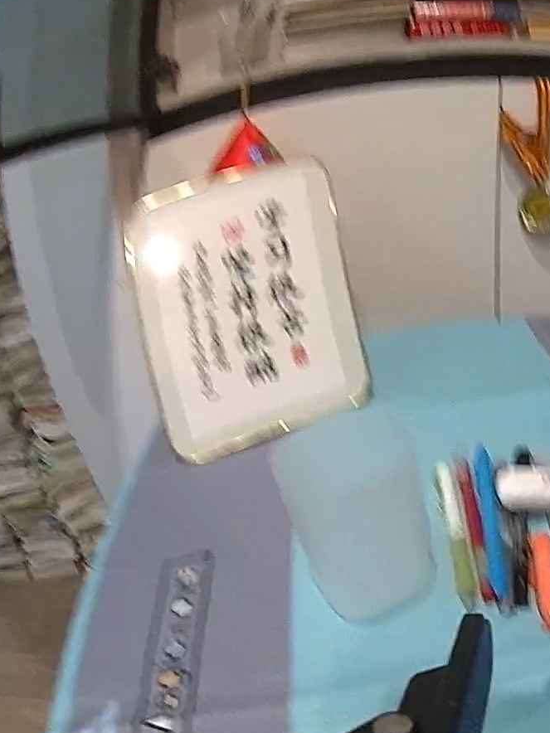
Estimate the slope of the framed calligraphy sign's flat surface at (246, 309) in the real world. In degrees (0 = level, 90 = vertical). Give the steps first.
Normal (right, down, forward): [0.01, -0.05, -1.00]
Up: [-0.25, -0.89, -0.39]
Result: 65°
